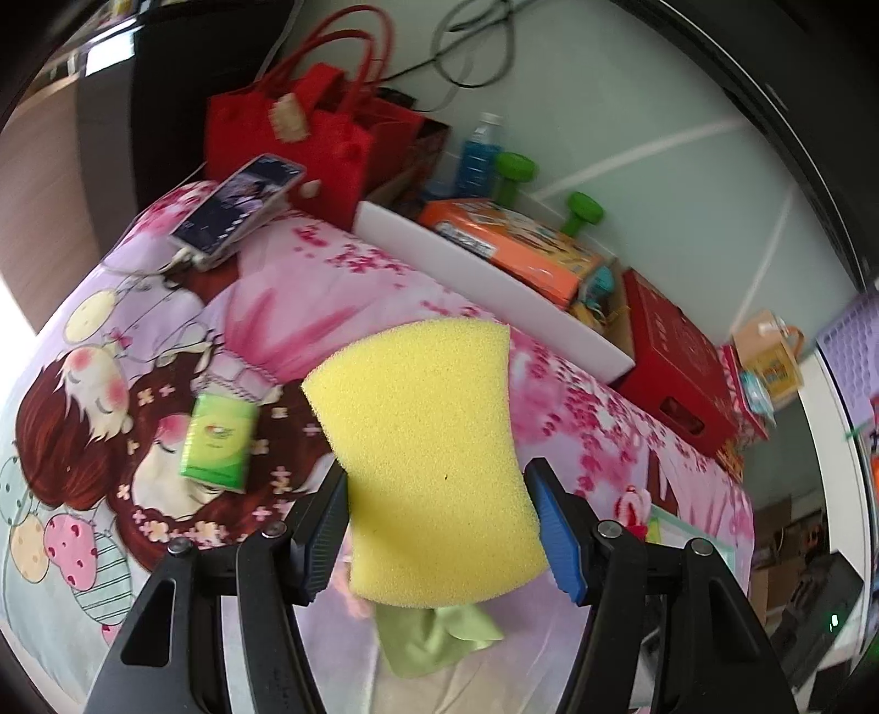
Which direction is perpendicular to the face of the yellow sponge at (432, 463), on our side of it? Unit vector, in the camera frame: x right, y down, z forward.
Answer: (-0.16, -0.22, -0.96)
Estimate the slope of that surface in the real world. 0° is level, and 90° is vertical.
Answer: 38 degrees
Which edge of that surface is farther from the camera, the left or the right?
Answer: left
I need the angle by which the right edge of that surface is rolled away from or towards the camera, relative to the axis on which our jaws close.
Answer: 10 degrees towards
